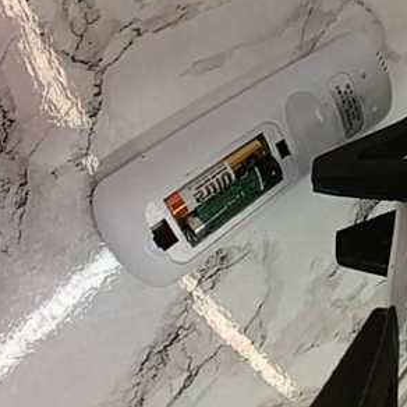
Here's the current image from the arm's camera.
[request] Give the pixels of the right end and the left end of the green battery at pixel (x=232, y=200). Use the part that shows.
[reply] (x=279, y=164) and (x=185, y=236)
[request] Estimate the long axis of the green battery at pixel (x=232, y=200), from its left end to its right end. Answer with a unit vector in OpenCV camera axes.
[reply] (0.79, -0.58, 0.19)
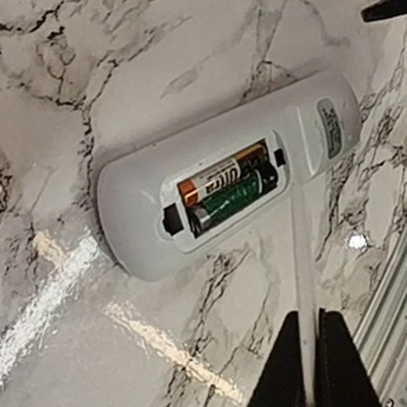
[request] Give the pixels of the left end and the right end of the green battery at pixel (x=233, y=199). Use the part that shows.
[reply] (x=189, y=226) and (x=277, y=171)
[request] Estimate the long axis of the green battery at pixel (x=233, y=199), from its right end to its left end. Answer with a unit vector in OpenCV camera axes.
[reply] (-0.74, 0.45, -0.51)
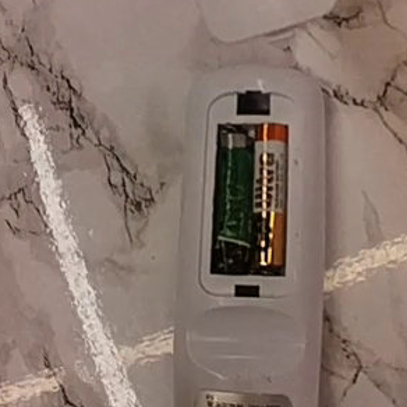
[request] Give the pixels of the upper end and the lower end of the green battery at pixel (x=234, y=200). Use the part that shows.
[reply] (x=237, y=126) and (x=230, y=273)
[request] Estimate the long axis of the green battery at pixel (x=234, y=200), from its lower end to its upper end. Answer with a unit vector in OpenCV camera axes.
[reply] (0.06, -0.98, 0.17)
